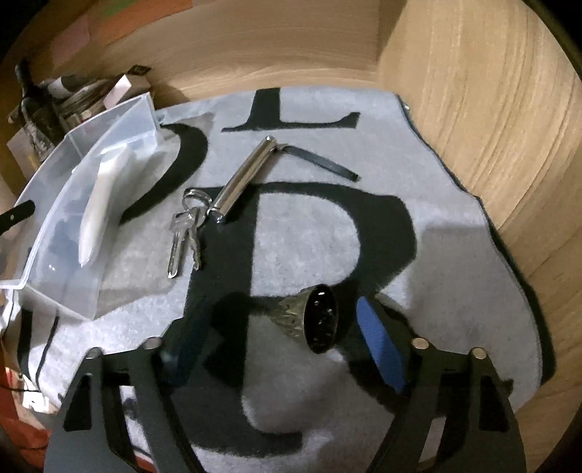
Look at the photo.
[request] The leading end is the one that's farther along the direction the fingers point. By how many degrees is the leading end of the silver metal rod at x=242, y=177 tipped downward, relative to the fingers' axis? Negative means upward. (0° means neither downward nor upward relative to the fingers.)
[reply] -43
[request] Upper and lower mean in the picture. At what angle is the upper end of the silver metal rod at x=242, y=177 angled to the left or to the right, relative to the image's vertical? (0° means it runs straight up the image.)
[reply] Right by 38 deg
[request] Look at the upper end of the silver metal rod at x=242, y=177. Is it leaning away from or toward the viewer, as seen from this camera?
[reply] Away
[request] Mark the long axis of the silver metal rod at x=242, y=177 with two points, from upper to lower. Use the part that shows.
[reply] x=274, y=137 and x=211, y=218
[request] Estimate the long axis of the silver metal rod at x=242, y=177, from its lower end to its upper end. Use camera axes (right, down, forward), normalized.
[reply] [0.35, -0.77, 0.52]
